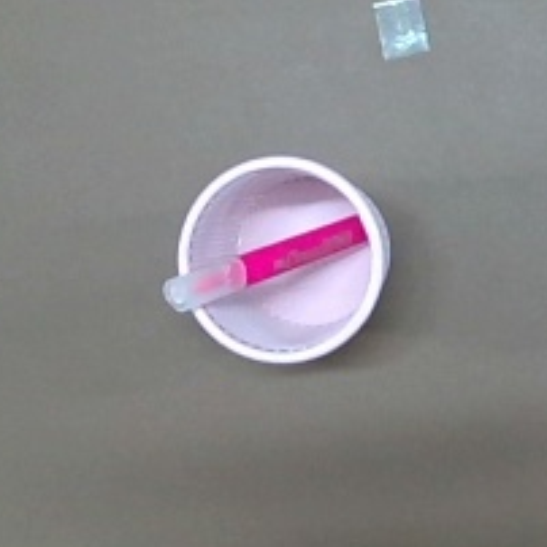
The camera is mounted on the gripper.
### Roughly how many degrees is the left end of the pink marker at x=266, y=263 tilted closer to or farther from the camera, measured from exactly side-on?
closer to the camera by 41°

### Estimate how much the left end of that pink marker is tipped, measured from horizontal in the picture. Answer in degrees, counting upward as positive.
-20

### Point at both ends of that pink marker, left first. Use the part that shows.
x=166, y=300 and x=364, y=227

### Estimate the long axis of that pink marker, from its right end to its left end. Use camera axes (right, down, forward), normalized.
(-0.70, 0.27, -0.66)

